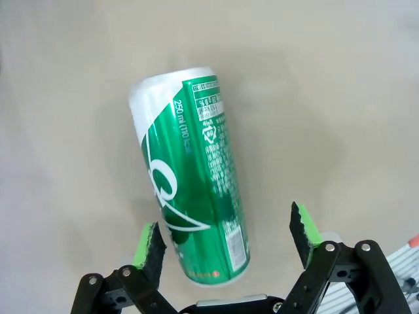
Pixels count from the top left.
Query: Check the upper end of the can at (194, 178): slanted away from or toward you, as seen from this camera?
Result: Toward me.
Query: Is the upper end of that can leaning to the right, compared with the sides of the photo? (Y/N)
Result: N
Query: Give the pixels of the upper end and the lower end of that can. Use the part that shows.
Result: (169, 72) and (222, 283)
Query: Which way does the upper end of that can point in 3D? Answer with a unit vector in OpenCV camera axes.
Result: [-0.21, -0.95, -0.25]
